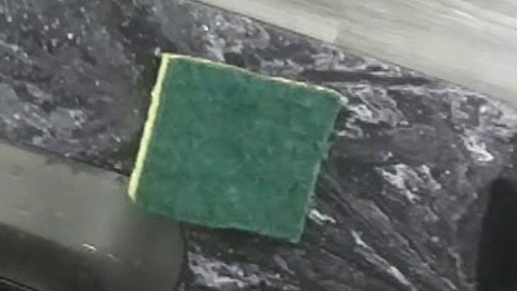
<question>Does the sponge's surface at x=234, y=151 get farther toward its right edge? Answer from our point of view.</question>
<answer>Yep.</answer>
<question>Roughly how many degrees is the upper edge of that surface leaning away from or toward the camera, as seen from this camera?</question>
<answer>Toward the camera by 11°.</answer>
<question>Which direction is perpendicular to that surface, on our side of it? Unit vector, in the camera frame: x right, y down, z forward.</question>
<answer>x=0.19, y=0.18, z=-0.96</answer>
